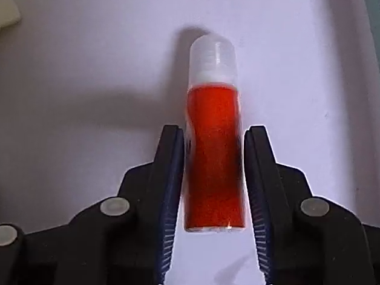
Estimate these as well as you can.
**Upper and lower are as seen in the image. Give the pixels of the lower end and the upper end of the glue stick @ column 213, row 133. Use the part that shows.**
column 214, row 230 and column 212, row 34

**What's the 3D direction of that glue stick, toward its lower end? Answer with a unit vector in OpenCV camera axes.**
[-0.02, 0.96, -0.29]

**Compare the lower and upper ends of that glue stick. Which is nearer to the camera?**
lower

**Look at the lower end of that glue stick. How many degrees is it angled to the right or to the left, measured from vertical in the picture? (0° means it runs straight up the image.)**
1 deg right

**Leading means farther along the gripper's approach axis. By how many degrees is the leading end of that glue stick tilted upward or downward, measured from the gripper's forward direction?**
42 deg up

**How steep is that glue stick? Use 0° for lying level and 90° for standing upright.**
16 deg

